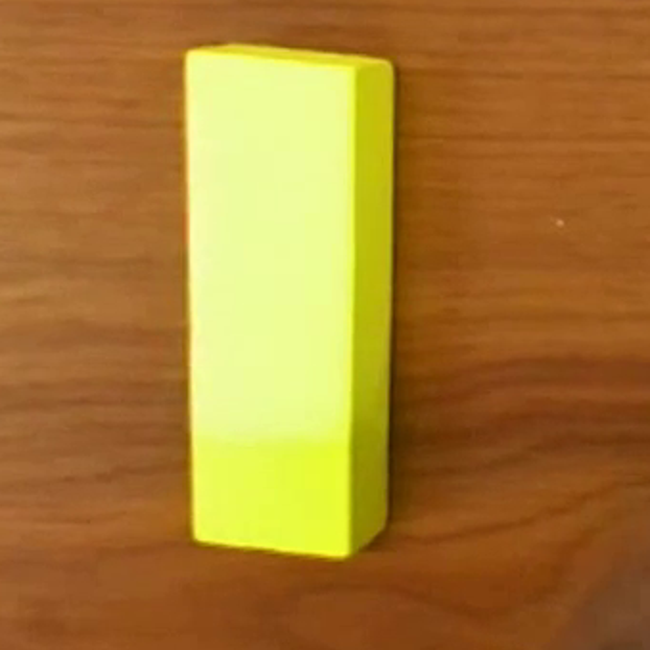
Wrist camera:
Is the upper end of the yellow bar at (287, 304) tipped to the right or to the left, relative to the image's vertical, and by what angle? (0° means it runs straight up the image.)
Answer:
1° right
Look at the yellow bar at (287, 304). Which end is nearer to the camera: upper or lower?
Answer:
Upper
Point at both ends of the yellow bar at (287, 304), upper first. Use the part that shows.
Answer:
(289, 48) and (284, 563)
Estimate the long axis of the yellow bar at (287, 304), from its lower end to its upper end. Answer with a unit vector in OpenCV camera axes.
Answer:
(0.00, -0.95, -0.30)
